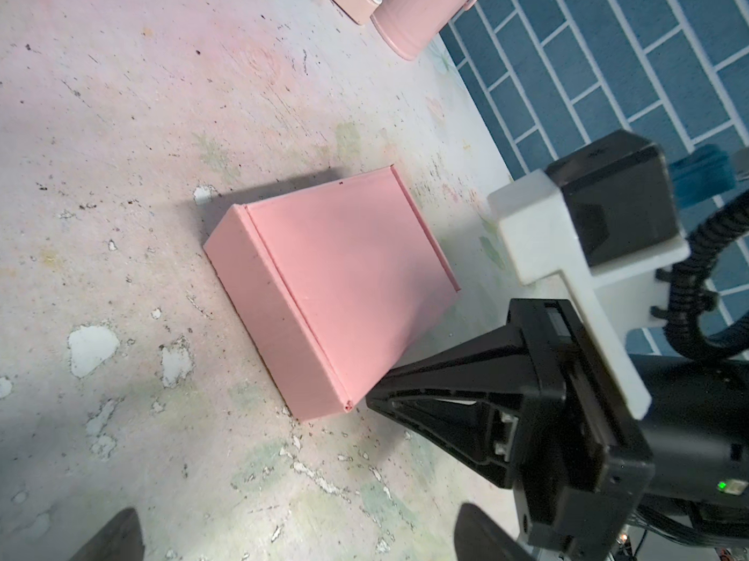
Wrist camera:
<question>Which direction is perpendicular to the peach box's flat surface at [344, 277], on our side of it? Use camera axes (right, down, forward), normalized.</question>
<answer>[0.71, -0.38, -0.59]</answer>
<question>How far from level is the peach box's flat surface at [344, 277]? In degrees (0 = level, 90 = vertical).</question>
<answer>0°.</answer>
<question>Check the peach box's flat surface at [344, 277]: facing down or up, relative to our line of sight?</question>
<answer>Up.</answer>
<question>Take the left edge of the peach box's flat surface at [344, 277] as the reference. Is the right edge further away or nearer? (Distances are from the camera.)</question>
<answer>Further away.</answer>
